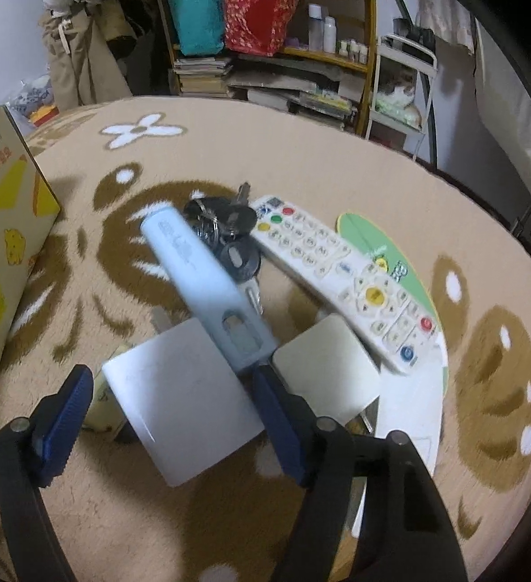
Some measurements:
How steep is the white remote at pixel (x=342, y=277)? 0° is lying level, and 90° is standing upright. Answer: 8°
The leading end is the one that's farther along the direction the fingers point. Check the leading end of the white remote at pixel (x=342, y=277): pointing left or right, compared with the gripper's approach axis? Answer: left
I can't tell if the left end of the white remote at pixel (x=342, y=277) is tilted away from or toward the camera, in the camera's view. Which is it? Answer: away
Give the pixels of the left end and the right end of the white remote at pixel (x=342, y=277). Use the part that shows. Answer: (x=250, y=205) and (x=422, y=360)
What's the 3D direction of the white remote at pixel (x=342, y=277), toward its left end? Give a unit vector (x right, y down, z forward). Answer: [-0.65, -0.63, 0.43]
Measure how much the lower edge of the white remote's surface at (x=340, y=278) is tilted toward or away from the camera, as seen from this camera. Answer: 36° toward
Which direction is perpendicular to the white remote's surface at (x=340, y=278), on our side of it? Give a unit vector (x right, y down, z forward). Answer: [-0.03, -0.54, -0.84]
